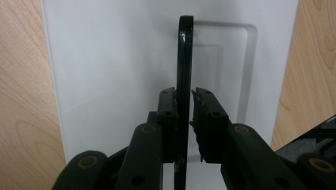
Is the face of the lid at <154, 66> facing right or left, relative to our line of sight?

Right

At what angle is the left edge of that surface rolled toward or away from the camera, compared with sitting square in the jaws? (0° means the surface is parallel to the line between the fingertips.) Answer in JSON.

{"direction": "toward", "degrees": 13}

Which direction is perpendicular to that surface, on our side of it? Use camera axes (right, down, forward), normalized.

x=0.23, y=0.27, z=-0.94

